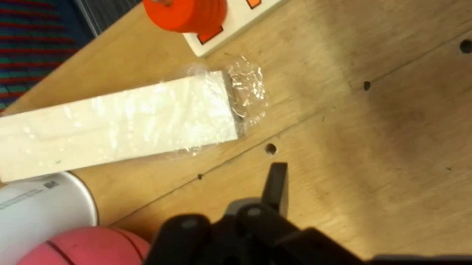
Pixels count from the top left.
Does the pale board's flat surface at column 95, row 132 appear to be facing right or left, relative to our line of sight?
left
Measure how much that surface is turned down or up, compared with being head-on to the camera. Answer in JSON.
{"direction": "down", "degrees": 14}
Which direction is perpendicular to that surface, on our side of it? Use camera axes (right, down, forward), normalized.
[-0.29, 0.20, -0.94]
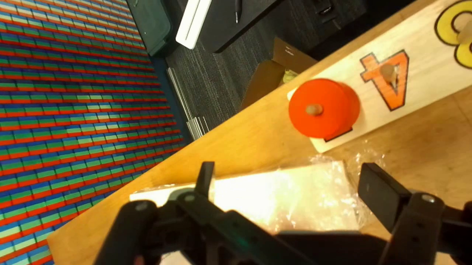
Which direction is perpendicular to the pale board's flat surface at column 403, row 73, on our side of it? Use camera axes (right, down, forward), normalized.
[-0.50, 0.09, -0.86]
